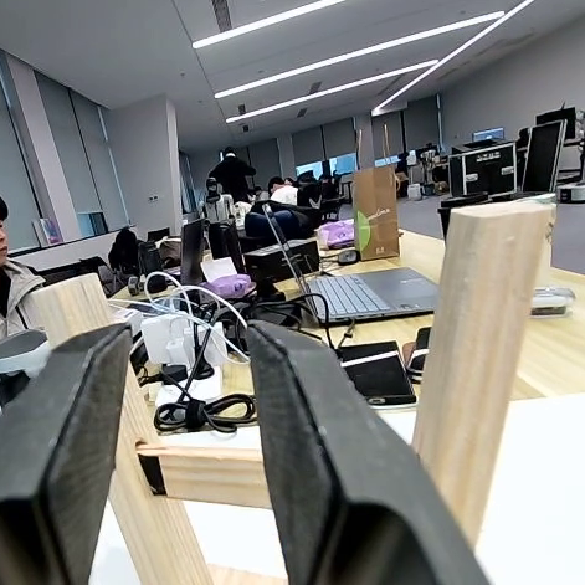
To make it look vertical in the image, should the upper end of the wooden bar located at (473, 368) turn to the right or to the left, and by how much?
Turn it to the left by 10°.
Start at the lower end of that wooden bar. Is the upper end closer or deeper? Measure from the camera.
Closer.
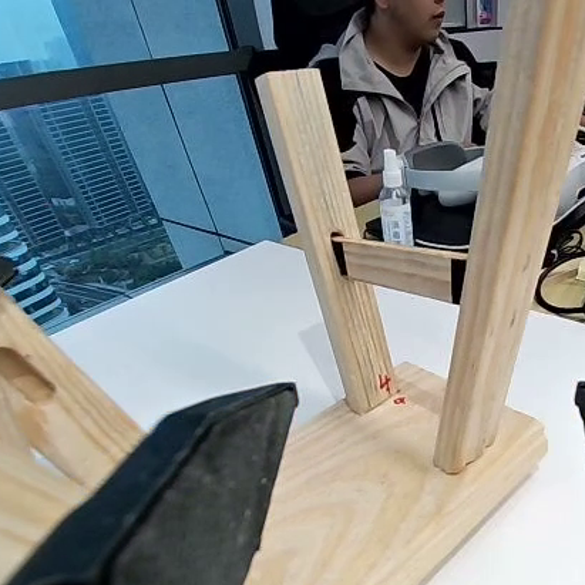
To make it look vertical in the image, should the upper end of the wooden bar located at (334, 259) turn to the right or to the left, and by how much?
Turn it to the right by 16°.
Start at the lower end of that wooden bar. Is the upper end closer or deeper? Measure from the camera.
Closer.
